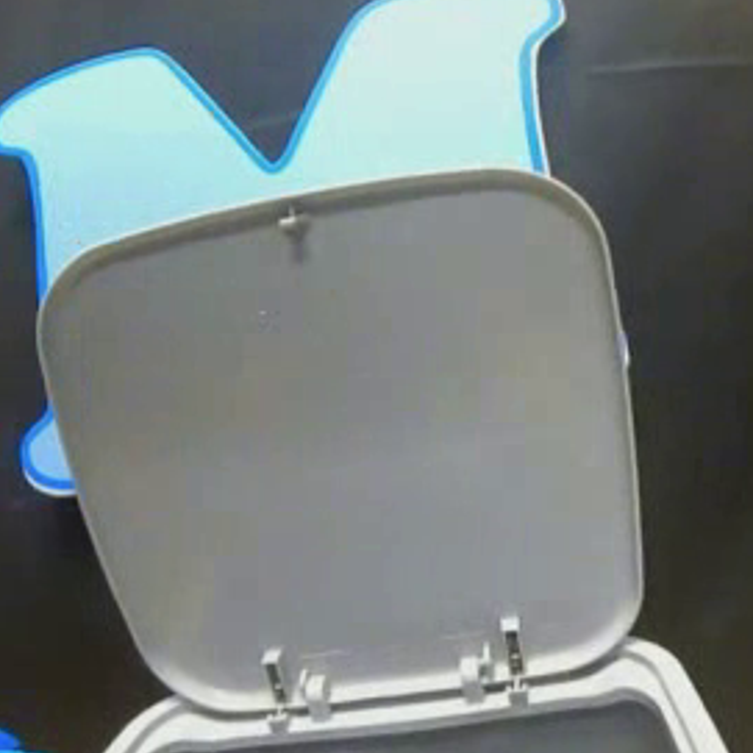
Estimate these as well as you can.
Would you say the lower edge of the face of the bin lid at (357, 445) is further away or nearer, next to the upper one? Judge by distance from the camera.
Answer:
further away
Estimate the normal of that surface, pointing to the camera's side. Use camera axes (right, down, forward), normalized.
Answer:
(-0.08, 0.23, -0.97)
